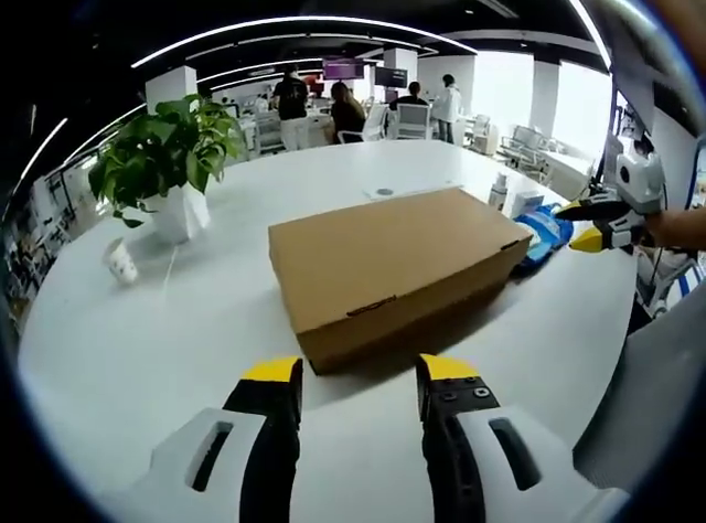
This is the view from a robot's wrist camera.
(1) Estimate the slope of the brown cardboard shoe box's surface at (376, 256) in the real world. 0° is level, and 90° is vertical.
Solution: 1 degree.
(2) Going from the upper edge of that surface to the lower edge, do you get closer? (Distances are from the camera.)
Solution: Yes.
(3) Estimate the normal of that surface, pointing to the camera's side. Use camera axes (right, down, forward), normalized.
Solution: (-0.05, -0.76, -0.64)
